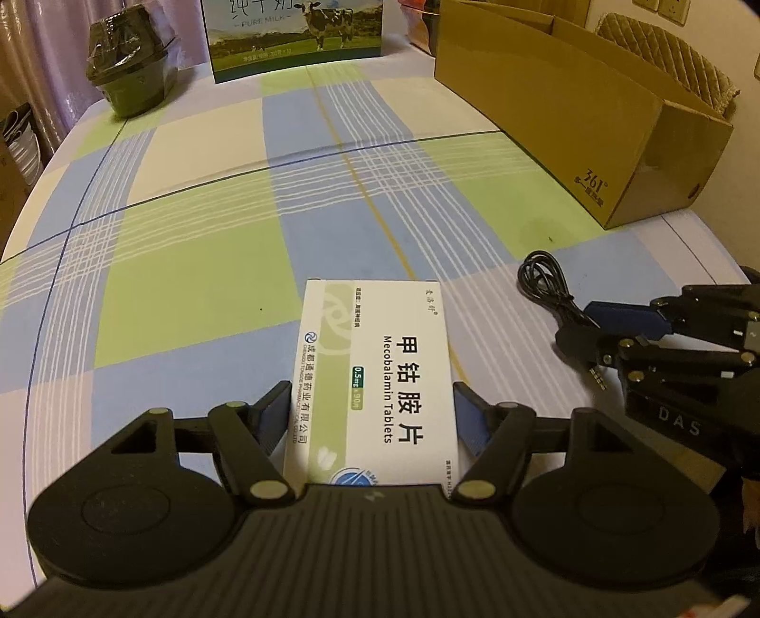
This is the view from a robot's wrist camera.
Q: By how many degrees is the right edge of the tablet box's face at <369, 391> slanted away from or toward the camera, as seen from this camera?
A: 0°
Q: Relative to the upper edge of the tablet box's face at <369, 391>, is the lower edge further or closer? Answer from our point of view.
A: closer
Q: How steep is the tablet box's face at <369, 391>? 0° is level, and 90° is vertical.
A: 1°
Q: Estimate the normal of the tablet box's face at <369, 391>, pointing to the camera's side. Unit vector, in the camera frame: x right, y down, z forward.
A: x=0.03, y=-0.56, z=-0.83
